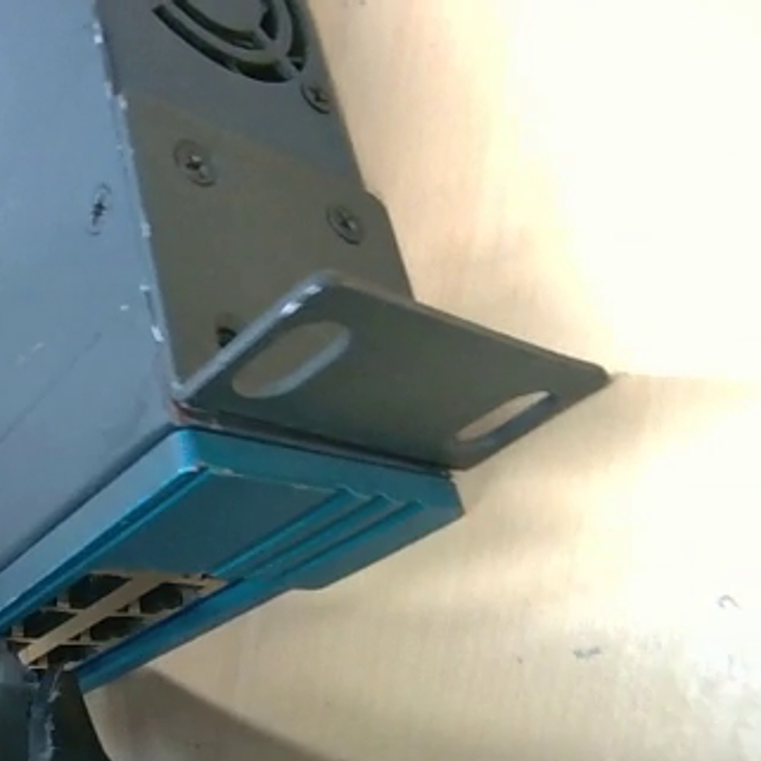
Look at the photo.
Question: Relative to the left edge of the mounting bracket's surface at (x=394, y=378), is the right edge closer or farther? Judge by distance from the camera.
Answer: Farther

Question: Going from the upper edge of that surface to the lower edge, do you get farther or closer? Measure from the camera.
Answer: Farther

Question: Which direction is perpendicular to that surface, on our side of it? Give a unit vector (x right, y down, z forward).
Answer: x=0.30, y=0.81, z=-0.50

